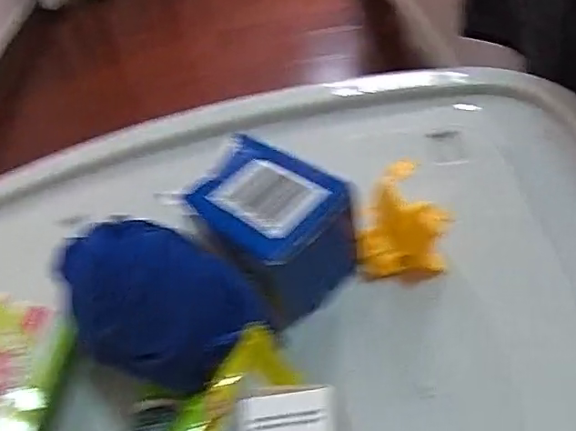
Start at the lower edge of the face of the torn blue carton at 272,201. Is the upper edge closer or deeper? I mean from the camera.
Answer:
deeper
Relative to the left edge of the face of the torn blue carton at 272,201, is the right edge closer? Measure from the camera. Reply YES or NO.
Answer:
YES
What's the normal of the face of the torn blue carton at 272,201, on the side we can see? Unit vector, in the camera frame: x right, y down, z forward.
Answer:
x=-0.14, y=-0.68, z=-0.72
